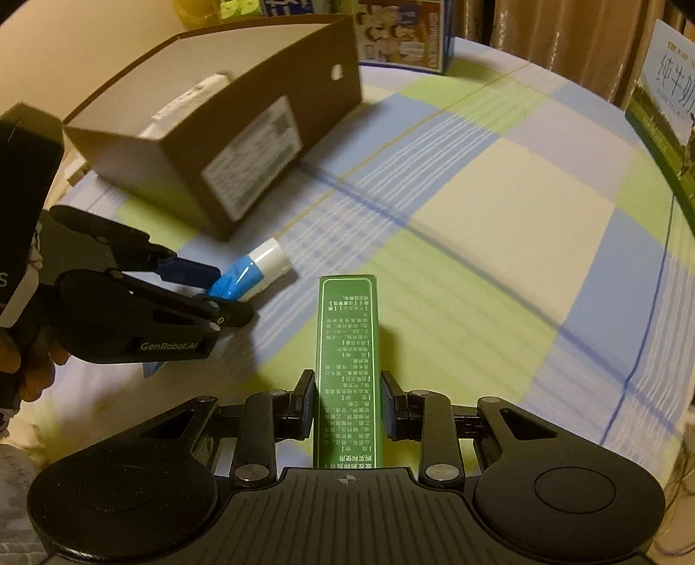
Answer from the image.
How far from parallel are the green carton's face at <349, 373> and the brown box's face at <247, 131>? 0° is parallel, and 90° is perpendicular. 88 deg
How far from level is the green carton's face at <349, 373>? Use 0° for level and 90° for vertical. 5 deg
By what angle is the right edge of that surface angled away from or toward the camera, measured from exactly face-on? 2 deg toward the camera
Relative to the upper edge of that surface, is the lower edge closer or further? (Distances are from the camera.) closer
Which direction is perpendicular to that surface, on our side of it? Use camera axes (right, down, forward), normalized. (-0.04, -0.52, -0.85)
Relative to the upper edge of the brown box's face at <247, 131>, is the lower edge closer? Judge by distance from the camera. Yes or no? no
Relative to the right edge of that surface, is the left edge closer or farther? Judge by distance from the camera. closer
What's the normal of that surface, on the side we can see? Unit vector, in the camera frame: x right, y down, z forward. (0.85, 0.41, -0.34)
